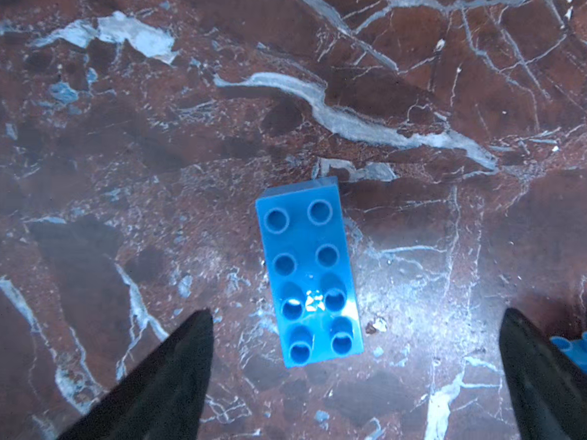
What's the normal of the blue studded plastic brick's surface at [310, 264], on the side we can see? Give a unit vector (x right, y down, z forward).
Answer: [-0.14, 0.28, -0.95]
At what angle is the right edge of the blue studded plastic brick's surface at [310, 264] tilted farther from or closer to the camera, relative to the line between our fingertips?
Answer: Farther by 1 deg
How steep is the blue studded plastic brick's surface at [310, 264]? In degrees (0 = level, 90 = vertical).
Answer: 1 deg
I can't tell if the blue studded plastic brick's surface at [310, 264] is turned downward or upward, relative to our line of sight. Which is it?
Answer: Down
